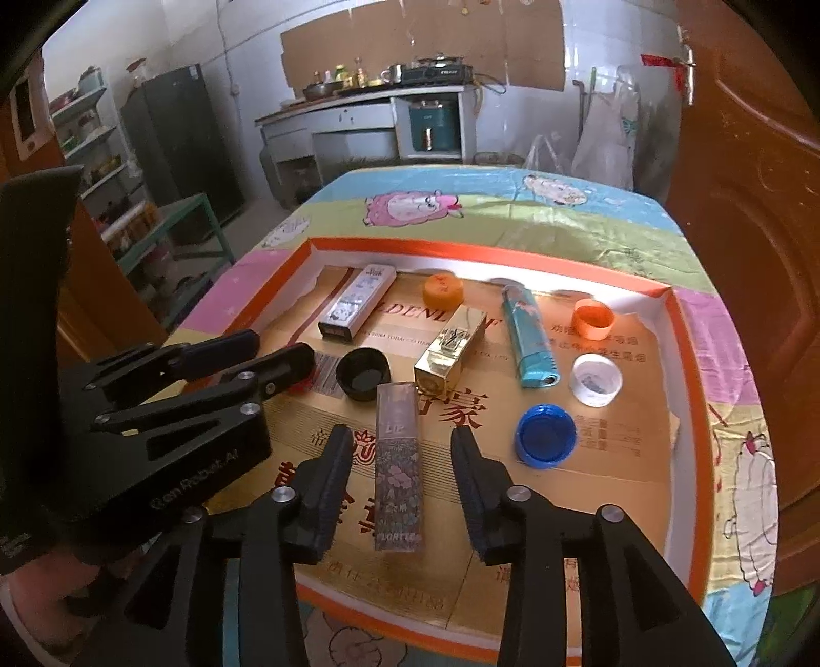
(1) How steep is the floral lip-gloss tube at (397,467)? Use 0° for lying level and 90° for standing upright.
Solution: 5 degrees
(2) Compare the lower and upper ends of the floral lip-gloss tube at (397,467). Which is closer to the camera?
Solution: lower
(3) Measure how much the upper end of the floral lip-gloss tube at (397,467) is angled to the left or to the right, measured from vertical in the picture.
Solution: 0 degrees
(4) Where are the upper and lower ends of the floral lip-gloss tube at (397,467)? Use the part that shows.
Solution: (398,381) and (397,552)
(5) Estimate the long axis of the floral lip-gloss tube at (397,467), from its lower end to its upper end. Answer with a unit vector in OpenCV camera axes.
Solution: x=-0.01, y=-0.78, z=0.63
